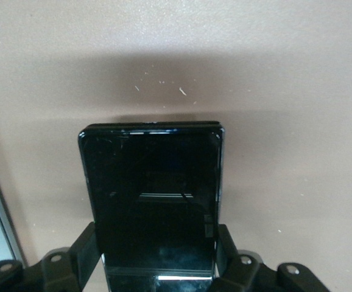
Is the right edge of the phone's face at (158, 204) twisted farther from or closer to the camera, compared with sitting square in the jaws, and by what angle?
4 degrees closer
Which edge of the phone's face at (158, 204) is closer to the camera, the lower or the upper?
upper
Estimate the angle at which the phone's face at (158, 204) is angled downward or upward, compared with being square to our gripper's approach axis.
14 degrees down
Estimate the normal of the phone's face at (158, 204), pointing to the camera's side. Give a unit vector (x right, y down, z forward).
x=-0.05, y=0.34, z=-0.94
